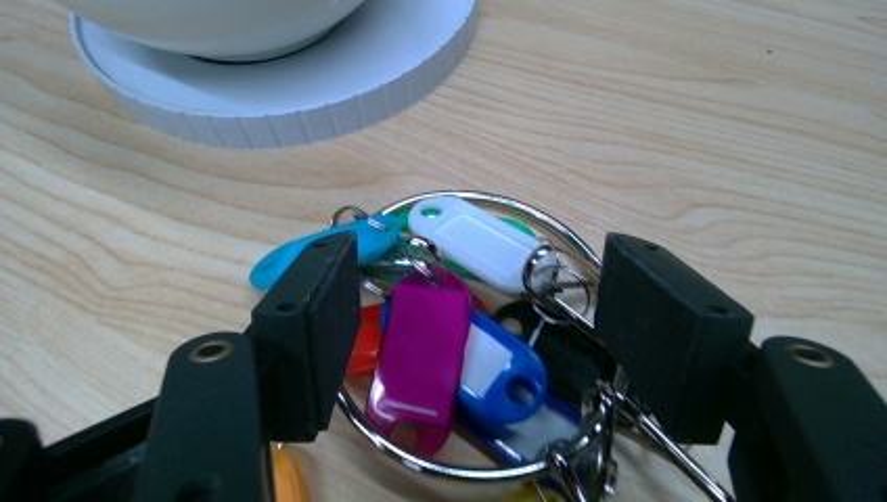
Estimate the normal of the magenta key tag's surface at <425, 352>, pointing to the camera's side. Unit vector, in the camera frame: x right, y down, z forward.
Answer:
x=-0.06, y=-0.42, z=-0.91
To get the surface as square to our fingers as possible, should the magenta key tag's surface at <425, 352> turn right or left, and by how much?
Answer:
Turn it 5° right.
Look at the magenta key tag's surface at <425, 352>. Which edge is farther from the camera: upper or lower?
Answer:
The upper edge.
